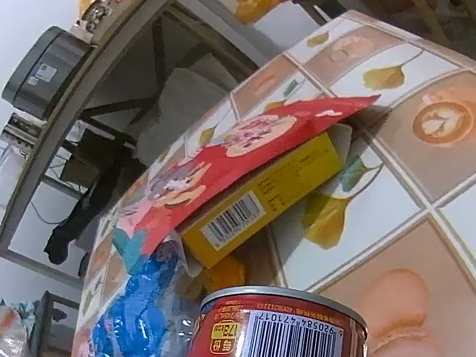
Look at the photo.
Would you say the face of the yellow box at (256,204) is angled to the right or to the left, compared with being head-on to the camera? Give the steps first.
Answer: Normal (right, down, forward): (0.30, 0.13, -0.94)
Result: Right
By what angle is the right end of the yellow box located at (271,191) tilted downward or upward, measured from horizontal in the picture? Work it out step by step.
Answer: Ends: right (356,136); left (189,252)
Result: Up by 35 deg
